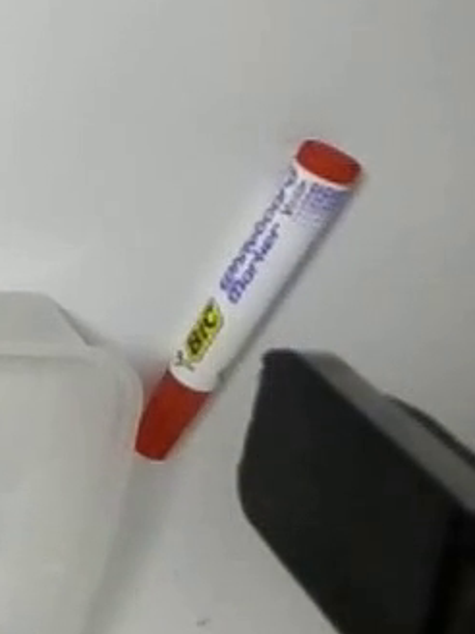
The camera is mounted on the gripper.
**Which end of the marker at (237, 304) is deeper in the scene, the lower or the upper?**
lower

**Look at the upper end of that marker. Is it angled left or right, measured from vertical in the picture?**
right

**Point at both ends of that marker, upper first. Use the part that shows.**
(339, 149) and (139, 453)

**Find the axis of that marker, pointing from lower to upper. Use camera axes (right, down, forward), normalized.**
x=0.48, y=-0.78, z=-0.39

